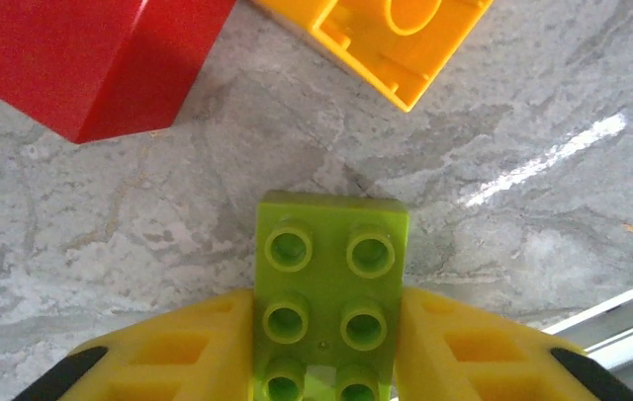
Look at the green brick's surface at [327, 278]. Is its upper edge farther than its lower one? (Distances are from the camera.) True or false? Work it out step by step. Normal (right, down, forward): x=-0.06, y=0.25, z=-0.97
Result: false
